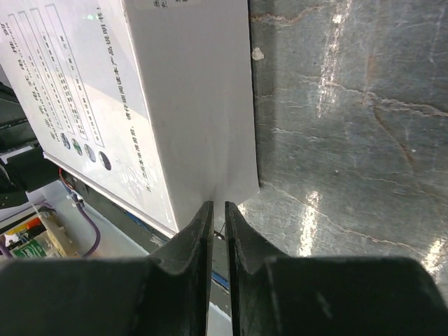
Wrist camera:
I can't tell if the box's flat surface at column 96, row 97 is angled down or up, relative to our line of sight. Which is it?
Down.
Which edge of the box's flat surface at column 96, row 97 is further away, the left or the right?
Left.
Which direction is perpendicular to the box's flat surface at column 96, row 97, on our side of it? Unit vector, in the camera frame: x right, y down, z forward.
x=-0.64, y=0.44, z=-0.63
